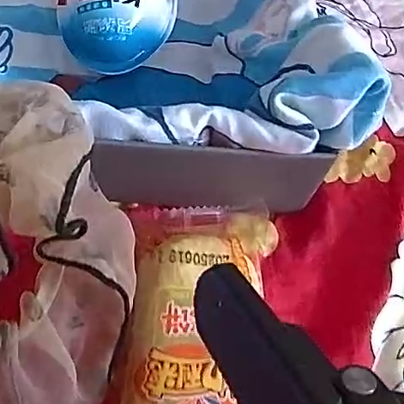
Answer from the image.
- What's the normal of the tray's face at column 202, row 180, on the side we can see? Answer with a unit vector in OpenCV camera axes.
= (0.06, 0.82, -0.56)
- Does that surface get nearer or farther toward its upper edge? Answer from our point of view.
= nearer
